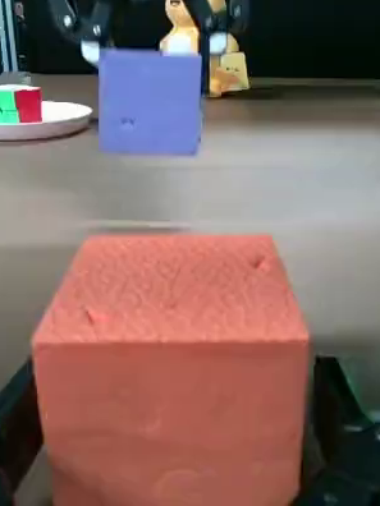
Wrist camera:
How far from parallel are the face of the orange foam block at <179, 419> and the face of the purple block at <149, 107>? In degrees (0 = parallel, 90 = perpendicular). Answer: 7 deg
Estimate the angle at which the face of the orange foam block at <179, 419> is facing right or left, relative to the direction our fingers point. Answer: 3 deg right
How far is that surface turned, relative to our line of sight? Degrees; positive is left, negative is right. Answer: 2
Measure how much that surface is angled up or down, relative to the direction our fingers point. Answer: 8 deg down
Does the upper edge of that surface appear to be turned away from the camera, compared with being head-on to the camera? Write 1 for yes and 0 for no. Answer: 0
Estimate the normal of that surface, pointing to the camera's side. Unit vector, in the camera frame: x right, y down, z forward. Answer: (-0.01, 0.35, -0.94)
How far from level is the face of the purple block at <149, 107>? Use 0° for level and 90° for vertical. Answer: 90 deg
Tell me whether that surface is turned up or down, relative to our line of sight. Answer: Down
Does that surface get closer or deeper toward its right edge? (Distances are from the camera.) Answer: Closer
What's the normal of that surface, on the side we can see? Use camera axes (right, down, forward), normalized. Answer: (-0.12, 0.41, -0.90)
